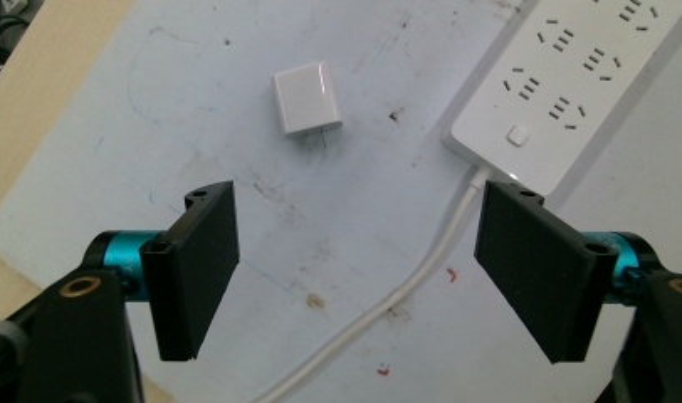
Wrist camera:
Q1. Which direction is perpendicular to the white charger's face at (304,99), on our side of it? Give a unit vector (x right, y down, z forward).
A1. (-0.06, 0.00, -1.00)

